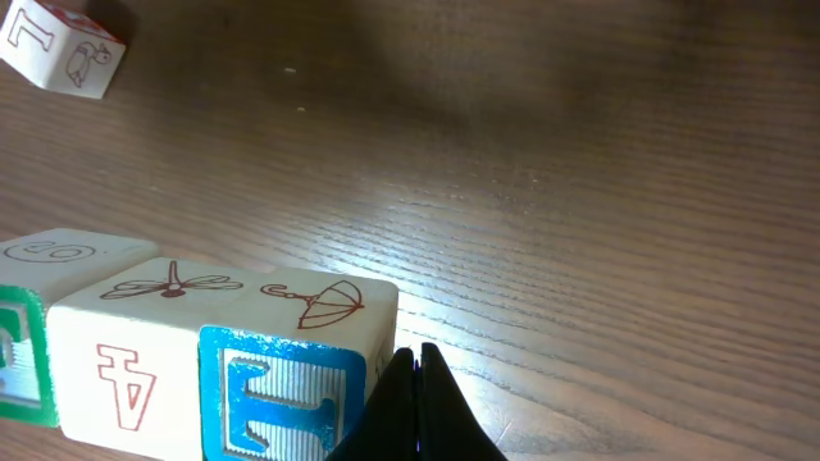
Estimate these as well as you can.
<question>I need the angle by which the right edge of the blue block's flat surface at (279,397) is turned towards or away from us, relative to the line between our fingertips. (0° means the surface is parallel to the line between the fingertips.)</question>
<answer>towards us by 7°</answer>
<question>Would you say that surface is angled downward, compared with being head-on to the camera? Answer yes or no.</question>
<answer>yes</answer>
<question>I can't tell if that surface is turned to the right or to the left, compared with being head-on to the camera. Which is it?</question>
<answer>to the left</answer>
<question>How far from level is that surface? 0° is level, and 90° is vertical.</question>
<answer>6°</answer>
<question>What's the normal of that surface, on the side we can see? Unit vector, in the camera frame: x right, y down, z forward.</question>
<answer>x=-0.12, y=0.22, z=-0.97</answer>
